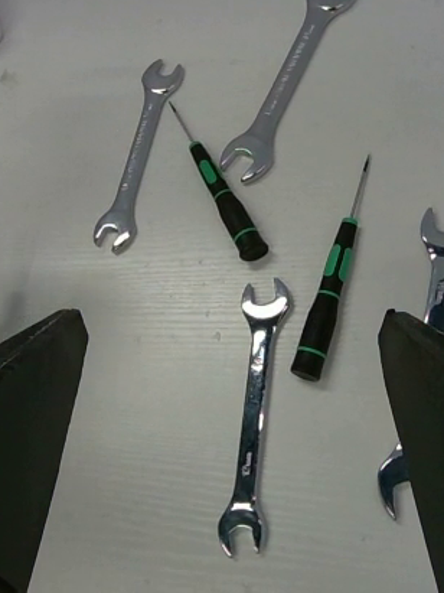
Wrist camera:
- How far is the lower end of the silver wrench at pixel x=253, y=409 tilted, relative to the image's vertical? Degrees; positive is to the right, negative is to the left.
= -6
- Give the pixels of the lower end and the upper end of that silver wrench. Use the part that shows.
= x=237, y=557 and x=268, y=277
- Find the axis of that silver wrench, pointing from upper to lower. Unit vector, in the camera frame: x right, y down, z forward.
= [-0.13, 0.95, -0.29]
